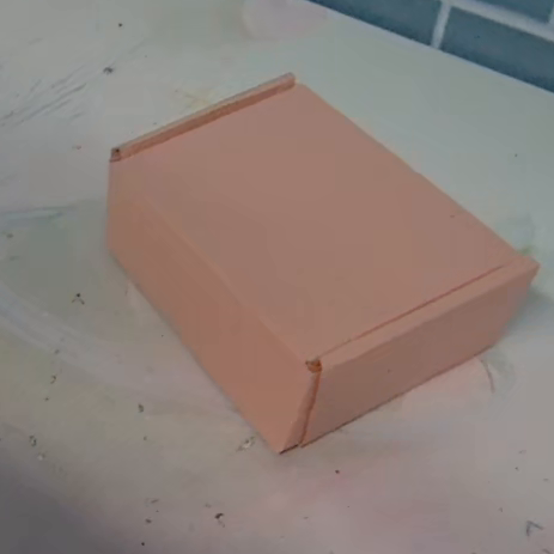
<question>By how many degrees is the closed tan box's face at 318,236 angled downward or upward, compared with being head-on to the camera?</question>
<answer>54 deg up</answer>
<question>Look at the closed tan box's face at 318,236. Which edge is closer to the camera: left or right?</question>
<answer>Left</answer>
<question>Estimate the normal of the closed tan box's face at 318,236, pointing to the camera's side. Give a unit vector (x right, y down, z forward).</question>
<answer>(0.11, -0.77, -0.62)</answer>
